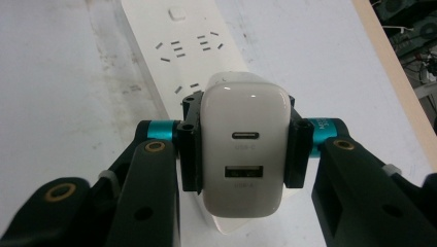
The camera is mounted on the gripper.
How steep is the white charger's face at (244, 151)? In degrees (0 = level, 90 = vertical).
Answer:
36 degrees.
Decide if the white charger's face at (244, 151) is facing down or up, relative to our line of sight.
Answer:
Down.
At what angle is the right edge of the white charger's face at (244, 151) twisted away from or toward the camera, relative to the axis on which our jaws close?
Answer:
1 degree toward.
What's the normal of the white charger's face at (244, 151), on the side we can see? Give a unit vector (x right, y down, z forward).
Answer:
x=-0.01, y=0.25, z=-0.97
